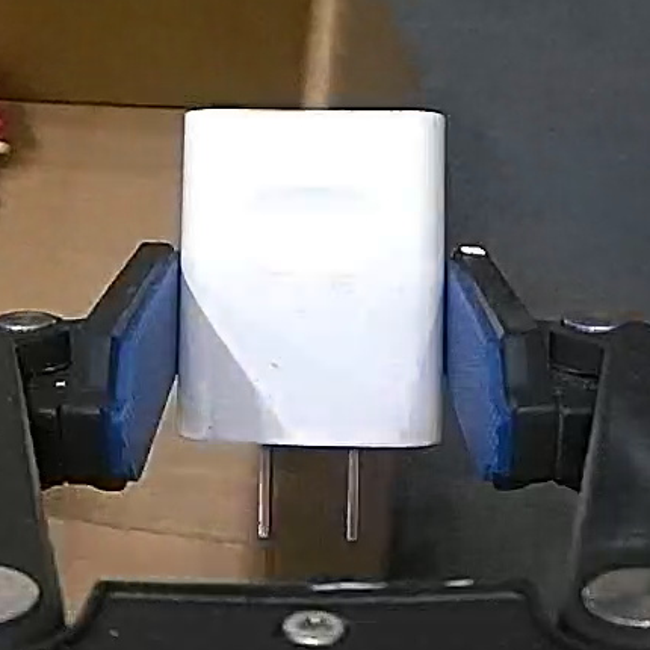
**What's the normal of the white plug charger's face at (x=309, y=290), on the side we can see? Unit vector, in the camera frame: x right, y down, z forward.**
x=-0.06, y=0.07, z=-1.00

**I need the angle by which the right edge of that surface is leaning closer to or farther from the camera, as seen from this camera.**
Closer to the camera by 4 degrees

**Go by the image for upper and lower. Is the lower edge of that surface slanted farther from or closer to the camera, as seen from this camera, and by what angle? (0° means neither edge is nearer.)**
Farther from the camera by 2 degrees

